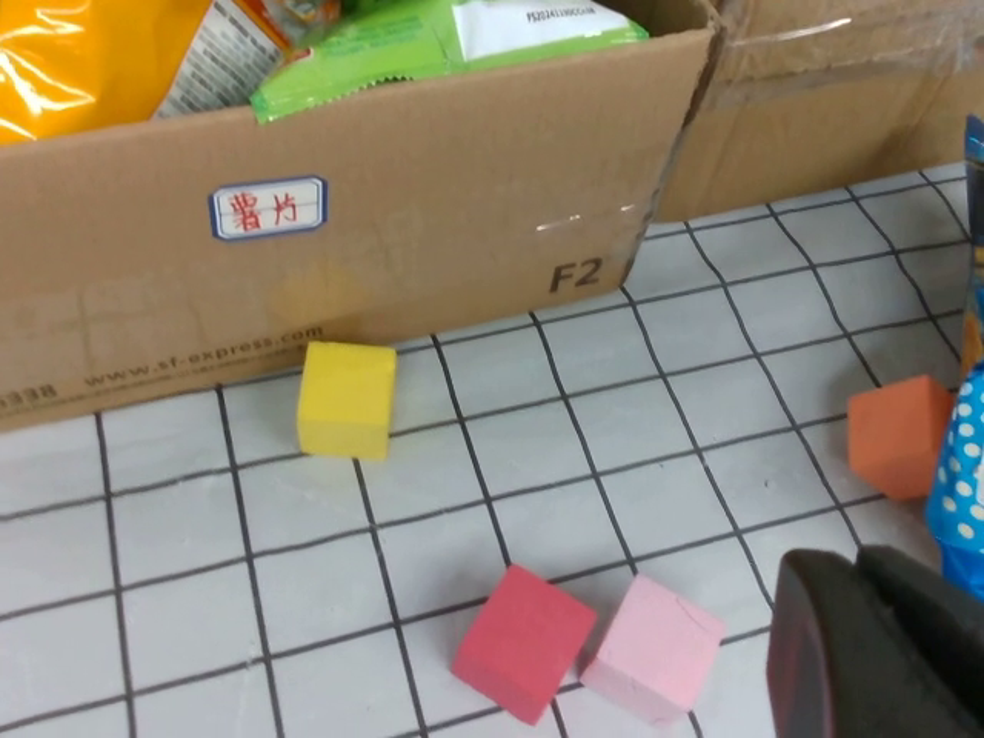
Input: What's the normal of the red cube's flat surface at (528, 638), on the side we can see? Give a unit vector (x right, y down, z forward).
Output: (0.10, -0.51, -0.86)
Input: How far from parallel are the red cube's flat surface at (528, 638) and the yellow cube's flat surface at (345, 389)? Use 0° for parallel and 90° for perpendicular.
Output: 2°
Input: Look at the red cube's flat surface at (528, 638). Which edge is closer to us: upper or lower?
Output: The lower edge
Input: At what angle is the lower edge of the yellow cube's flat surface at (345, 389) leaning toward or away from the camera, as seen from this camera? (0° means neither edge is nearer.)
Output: 28° toward the camera
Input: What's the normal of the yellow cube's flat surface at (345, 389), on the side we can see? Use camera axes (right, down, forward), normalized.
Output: (0.10, -0.48, -0.87)
